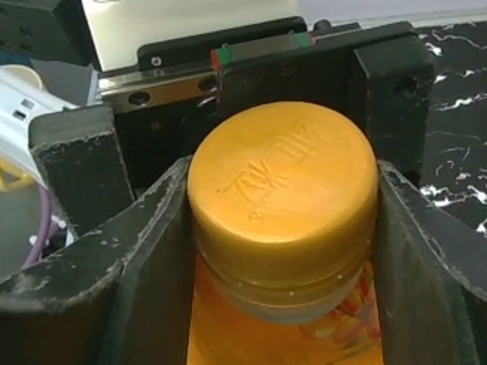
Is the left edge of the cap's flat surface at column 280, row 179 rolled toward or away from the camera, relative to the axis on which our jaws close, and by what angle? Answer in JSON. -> {"direction": "away", "degrees": 3}
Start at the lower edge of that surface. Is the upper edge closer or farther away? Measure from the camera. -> Farther away
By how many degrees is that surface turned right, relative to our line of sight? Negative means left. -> -5
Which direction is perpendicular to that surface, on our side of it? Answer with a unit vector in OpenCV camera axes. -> x=-0.12, y=-0.61, z=-0.79
